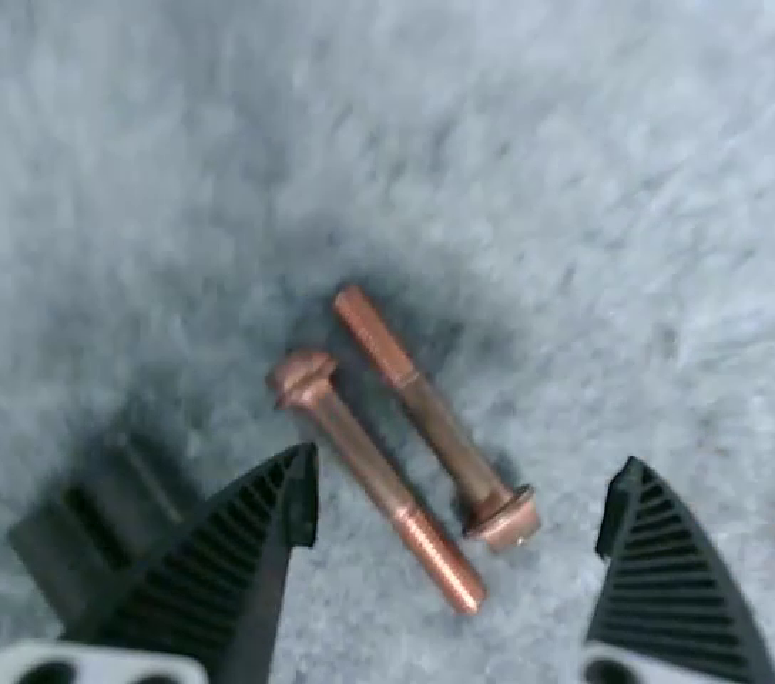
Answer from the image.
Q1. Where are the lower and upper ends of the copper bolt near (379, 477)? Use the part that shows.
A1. (478, 610) and (288, 356)

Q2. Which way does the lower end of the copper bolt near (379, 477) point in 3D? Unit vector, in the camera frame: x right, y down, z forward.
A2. x=0.61, y=0.79, z=-0.06

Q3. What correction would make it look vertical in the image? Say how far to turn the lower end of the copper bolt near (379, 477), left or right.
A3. Turn it 37 deg left.

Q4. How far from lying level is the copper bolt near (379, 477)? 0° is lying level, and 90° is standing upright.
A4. 3 deg.

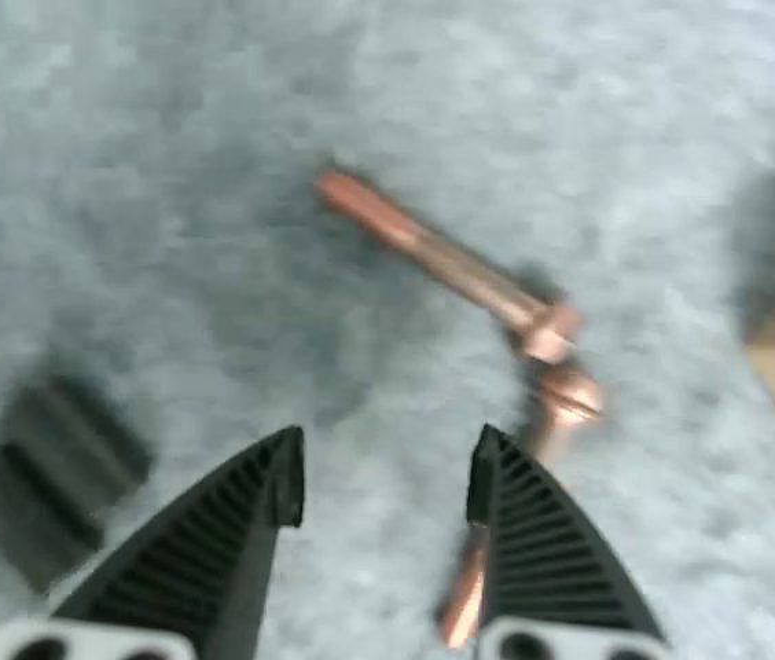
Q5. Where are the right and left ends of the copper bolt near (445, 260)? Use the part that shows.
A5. (573, 346) and (320, 176)

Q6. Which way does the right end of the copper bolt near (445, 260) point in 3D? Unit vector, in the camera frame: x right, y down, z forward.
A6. x=0.83, y=0.56, z=0.02

